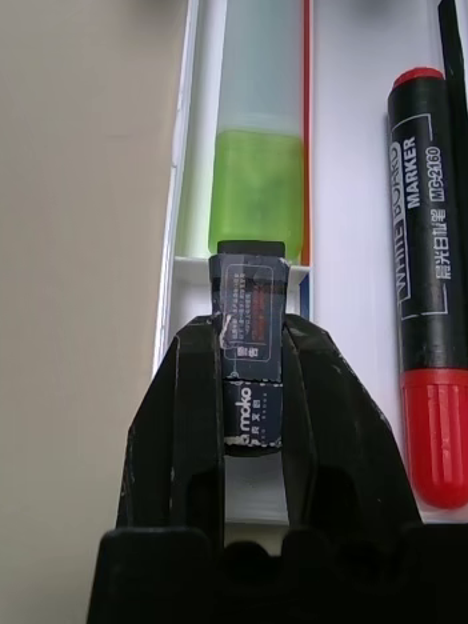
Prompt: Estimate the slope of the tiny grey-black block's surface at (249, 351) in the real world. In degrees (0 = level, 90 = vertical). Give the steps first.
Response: Normal (right, down, forward): [0.11, -0.12, -0.99]
Up: [0.07, -0.28, -0.96]
Result: 9 degrees

